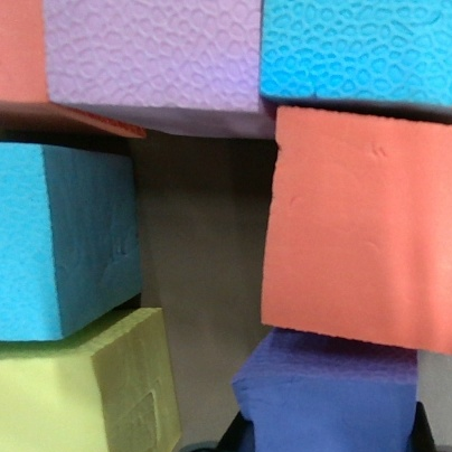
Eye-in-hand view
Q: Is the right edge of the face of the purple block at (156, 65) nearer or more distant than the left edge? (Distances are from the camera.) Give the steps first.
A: Normal (right, down, forward): [-0.39, 0.10, -0.92]
Result: nearer
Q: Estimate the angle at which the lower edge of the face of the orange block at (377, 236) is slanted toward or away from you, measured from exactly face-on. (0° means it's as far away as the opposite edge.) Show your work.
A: Normal (right, down, forward): [-0.40, 0.09, -0.91]
Result: away from me by 6°
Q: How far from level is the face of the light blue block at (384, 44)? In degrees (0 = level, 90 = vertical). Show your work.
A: Normal (right, down, forward): [-0.39, 0.08, -0.92]
Up: [-0.39, 0.10, -0.92]
Result: 1°
